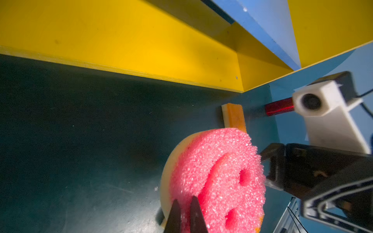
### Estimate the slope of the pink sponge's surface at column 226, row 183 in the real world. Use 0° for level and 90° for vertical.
7 degrees

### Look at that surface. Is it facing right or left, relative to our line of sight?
right

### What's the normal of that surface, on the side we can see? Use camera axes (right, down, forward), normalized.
x=0.55, y=-0.21, z=-0.81

